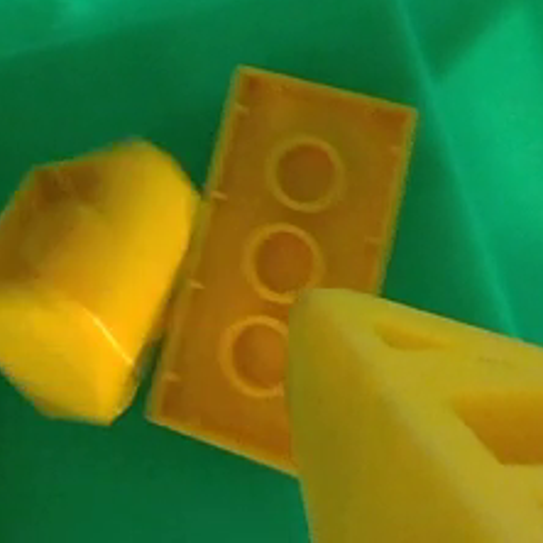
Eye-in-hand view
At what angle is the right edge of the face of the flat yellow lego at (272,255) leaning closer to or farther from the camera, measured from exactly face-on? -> Farther by 1°.
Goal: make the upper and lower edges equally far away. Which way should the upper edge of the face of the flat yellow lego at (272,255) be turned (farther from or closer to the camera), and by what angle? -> Turn it closer to the camera by 1°.
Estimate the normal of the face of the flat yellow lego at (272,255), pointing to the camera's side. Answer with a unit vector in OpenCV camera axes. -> x=0.02, y=-0.01, z=-1.00
